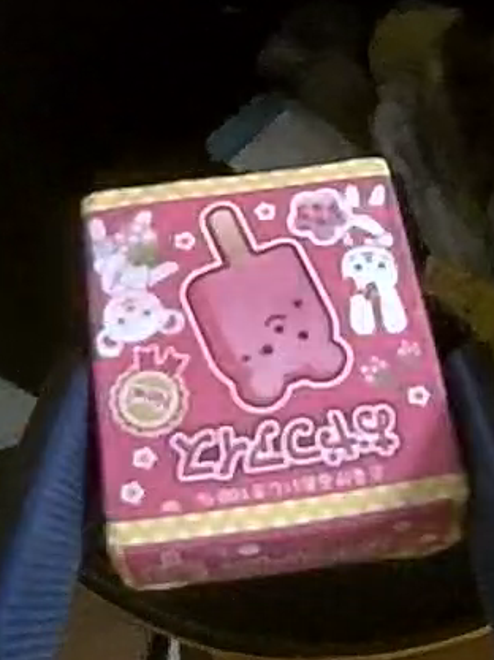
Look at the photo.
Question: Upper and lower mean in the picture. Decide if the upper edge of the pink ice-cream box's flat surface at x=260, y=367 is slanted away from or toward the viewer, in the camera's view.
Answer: Away.

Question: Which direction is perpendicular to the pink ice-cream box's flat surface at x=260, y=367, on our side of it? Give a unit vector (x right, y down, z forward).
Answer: (-0.04, -0.40, -0.91)

